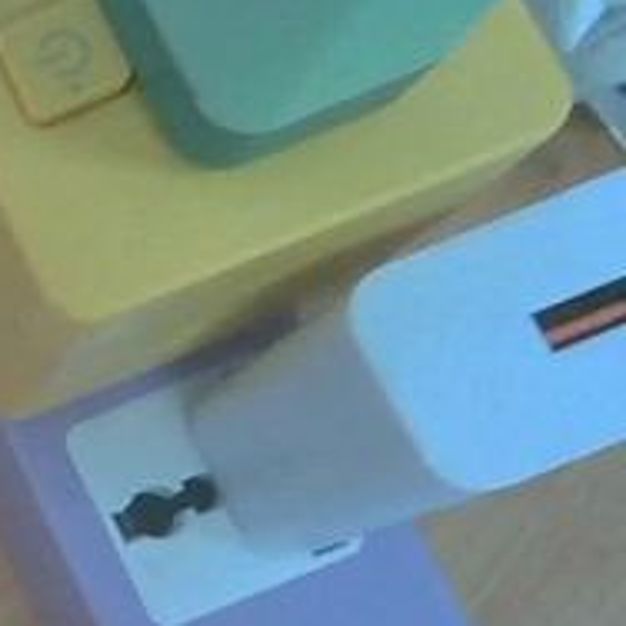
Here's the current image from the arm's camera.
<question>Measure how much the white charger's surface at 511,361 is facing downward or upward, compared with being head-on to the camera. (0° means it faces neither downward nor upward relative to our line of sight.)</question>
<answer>17 degrees up</answer>
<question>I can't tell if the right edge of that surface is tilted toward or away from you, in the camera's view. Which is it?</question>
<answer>away</answer>
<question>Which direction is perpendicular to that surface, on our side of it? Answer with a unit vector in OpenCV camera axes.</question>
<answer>x=0.41, y=-0.30, z=-0.86</answer>
